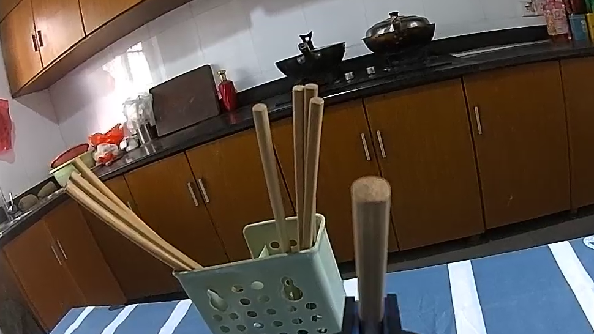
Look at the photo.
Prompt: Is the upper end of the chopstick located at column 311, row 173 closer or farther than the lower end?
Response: Closer.

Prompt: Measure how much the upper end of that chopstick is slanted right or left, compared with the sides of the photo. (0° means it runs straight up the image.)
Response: 3° right.

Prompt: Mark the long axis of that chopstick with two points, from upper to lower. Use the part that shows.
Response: column 316, row 97 and column 307, row 249

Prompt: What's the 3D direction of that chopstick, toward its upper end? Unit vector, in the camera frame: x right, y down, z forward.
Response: [0.02, -0.78, -0.62]

